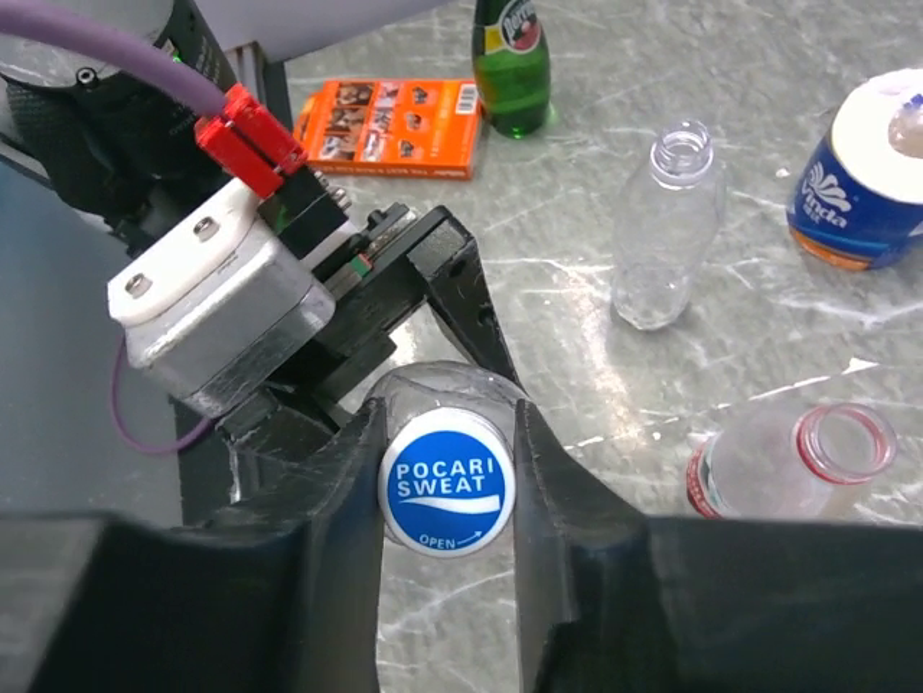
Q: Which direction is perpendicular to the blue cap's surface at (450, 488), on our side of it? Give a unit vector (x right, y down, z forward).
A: [-0.06, -0.04, -1.00]
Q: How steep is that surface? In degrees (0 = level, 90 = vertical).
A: 18 degrees.
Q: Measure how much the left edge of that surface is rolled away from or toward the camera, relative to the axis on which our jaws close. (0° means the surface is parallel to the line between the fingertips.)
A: 2 degrees away.
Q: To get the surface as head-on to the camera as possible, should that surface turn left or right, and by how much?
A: Turn it 5 degrees right.
